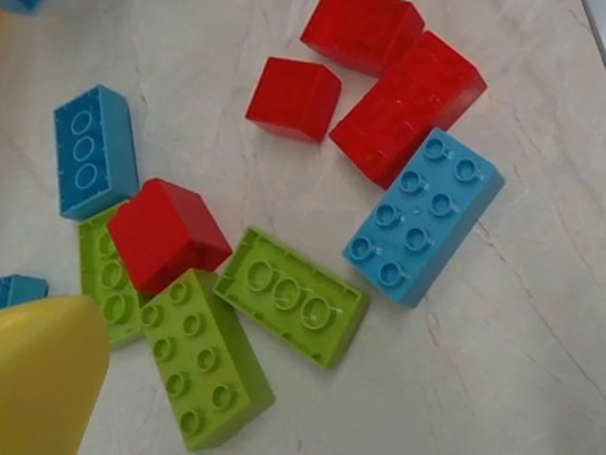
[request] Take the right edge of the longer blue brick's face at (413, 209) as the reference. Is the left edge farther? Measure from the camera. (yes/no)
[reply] Yes.
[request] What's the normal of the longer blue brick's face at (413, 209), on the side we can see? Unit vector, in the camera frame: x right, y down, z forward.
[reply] (-0.49, -0.22, -0.85)
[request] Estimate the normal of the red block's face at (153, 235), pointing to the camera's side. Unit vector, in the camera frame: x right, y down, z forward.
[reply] (-0.48, -0.21, -0.85)
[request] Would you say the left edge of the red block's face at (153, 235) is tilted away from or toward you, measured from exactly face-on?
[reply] Away.
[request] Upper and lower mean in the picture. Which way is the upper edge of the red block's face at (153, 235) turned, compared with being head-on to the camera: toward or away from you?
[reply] Away.
